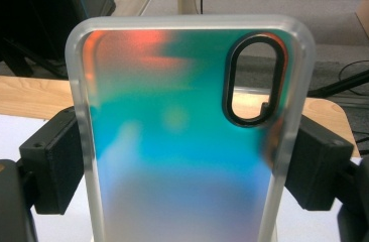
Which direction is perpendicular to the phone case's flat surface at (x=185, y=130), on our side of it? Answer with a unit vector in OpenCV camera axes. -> x=0.04, y=0.39, z=-0.92
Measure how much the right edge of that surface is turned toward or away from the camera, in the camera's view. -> away by 3°
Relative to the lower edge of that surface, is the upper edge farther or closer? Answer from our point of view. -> closer
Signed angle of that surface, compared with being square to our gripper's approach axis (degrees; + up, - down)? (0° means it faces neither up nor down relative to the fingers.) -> -6
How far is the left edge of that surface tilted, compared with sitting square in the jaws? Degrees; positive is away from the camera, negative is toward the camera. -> 4
